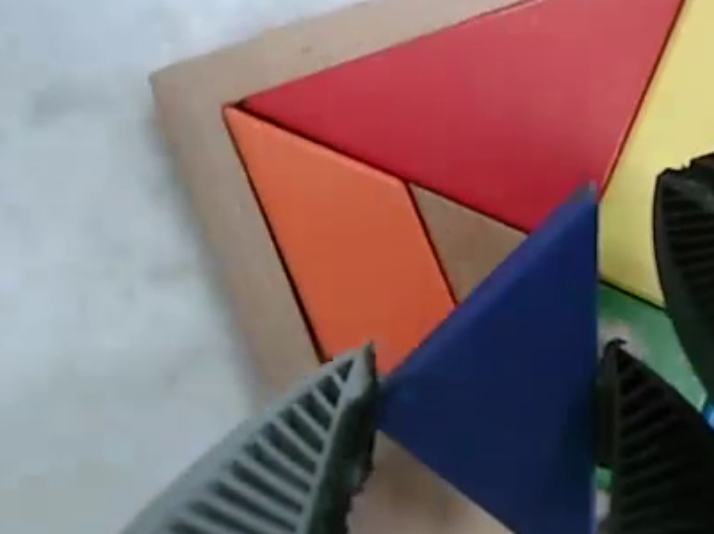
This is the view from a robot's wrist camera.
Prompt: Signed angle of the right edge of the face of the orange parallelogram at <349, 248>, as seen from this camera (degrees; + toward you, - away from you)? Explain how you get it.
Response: Normal (right, down, forward): x=0.02, y=0.01, z=-1.00
Result: -1

